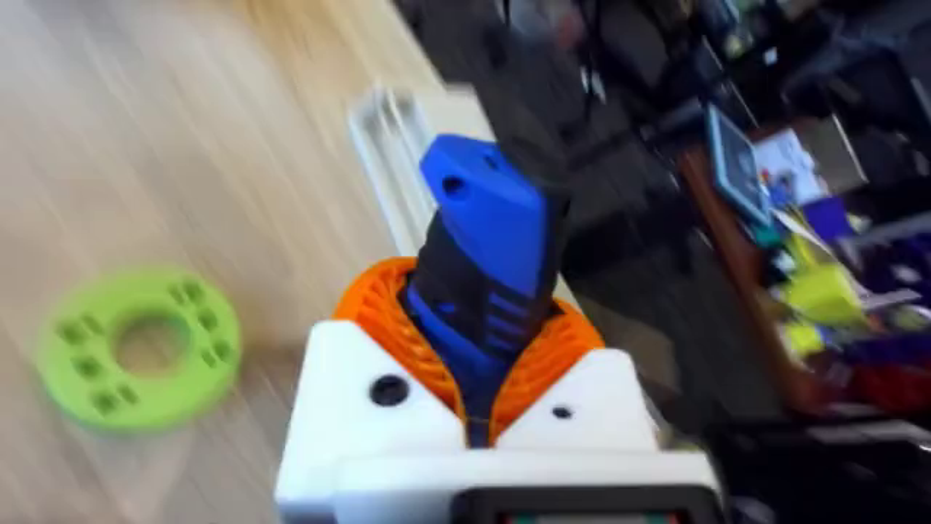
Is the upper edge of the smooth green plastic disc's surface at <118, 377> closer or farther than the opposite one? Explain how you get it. Normal (right, down, forward): x=0.64, y=-0.37, z=-0.68
Result: farther
